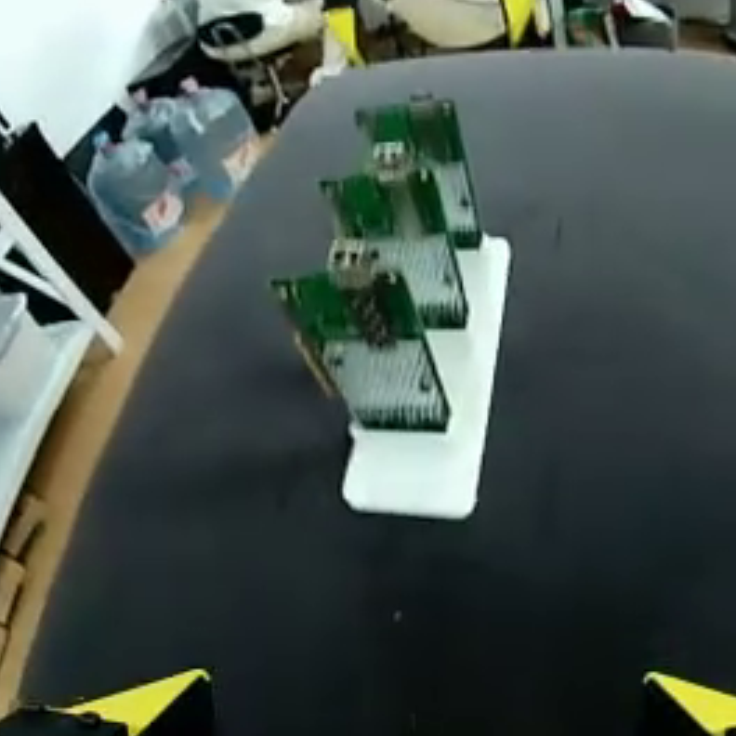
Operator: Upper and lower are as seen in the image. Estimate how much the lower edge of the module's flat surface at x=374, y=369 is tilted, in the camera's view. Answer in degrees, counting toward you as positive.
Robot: -50
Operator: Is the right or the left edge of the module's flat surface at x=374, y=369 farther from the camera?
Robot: left
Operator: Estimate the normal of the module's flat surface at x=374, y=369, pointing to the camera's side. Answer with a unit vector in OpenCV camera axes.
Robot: [-0.20, 0.75, -0.63]
